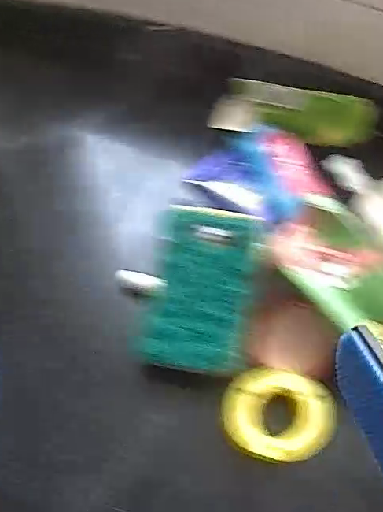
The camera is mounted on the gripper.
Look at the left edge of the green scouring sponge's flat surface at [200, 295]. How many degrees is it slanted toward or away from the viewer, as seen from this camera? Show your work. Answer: Normal (right, down, forward): [-0.13, -0.15, -0.98]
Result: 7° away
